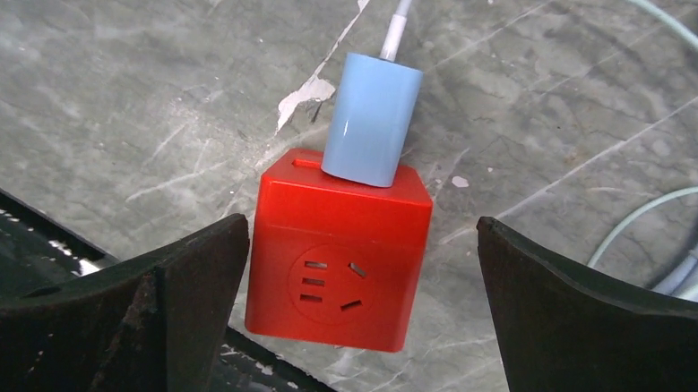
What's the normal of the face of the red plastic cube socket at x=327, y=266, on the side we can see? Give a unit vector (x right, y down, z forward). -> [-0.05, 0.27, -0.96]
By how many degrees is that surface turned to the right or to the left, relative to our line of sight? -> 6° to the left
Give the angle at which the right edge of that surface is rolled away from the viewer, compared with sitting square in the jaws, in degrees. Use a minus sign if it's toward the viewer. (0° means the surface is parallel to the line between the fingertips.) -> 1
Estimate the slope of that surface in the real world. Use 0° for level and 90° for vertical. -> 1°
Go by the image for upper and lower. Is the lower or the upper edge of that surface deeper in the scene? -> the lower edge
